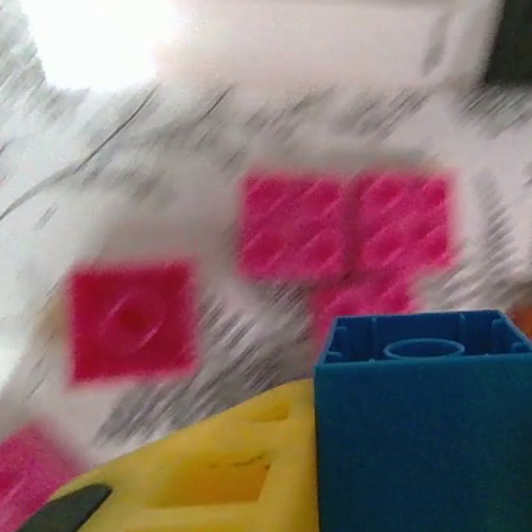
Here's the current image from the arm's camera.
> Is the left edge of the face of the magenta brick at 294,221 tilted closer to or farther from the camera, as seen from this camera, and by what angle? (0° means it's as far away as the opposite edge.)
Closer to the camera by 4 degrees
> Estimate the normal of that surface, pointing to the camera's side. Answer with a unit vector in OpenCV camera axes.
[0.03, -0.06, -1.00]
